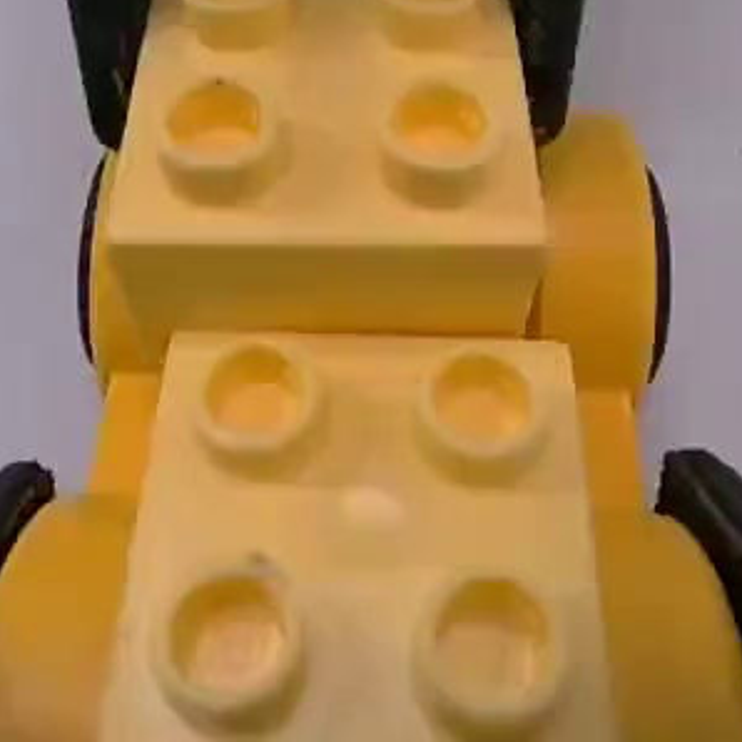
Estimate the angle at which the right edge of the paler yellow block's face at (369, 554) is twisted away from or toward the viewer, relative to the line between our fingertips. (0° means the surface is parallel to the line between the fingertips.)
0 degrees

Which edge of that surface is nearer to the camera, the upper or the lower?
the lower edge

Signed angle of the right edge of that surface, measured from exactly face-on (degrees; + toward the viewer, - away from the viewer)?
0

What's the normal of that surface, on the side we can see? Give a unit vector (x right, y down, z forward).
(0.00, -0.49, -0.87)

